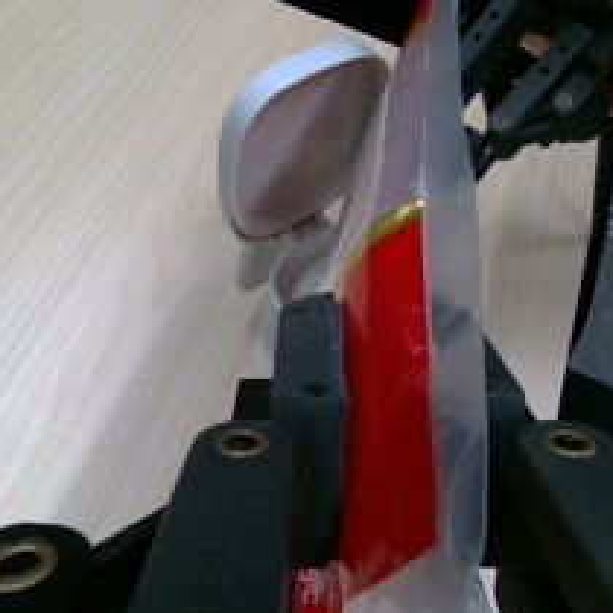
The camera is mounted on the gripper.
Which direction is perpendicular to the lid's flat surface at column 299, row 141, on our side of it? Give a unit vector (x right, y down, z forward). x=0.63, y=0.69, z=-0.36
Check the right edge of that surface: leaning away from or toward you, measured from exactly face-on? away
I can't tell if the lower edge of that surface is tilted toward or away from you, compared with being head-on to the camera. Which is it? away
